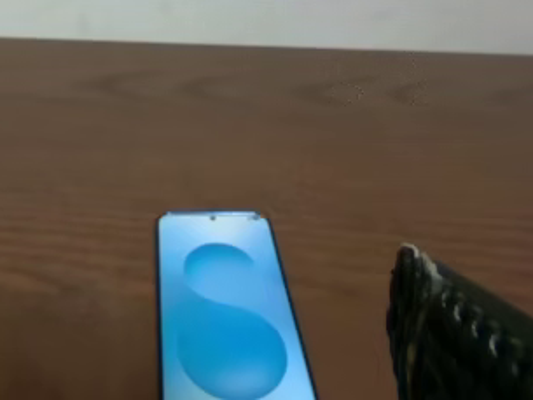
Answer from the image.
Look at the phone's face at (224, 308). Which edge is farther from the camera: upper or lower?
Upper
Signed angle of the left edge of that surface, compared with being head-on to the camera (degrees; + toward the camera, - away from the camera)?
7
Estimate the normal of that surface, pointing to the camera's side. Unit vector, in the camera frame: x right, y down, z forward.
[0.12, -0.76, -0.63]
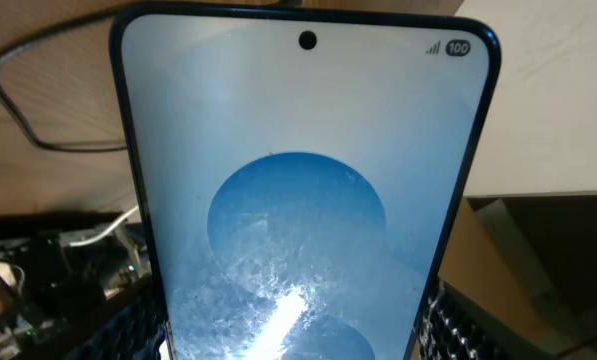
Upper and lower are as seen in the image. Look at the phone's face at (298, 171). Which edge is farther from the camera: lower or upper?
Lower
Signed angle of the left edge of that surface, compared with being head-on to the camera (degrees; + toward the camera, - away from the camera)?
0
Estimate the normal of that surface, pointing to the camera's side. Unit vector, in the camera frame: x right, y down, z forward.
[0.00, 0.41, -0.91]
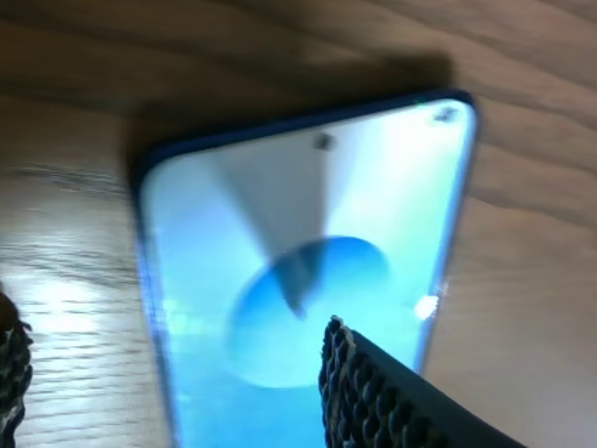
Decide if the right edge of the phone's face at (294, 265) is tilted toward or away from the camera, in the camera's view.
Away
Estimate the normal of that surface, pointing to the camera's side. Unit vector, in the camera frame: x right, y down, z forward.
[0.48, 0.49, -0.72]
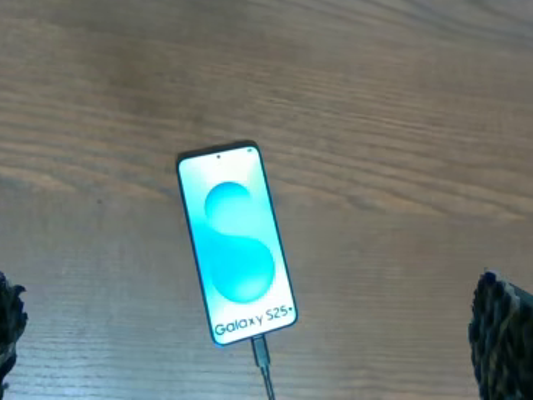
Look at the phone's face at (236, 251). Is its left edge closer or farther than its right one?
Closer
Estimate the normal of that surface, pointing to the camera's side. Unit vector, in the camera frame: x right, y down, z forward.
[0.25, -0.07, -0.97]
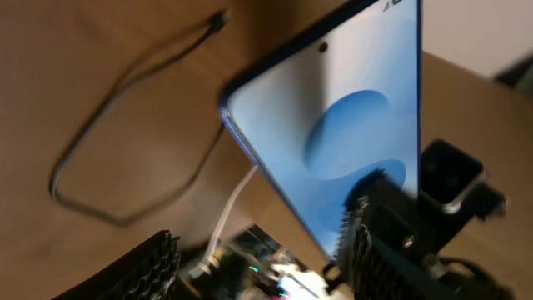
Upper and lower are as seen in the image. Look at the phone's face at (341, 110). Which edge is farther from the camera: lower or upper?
Lower
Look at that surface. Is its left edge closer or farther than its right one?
Closer
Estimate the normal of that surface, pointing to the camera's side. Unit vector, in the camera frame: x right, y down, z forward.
[0.39, 0.57, -0.72]
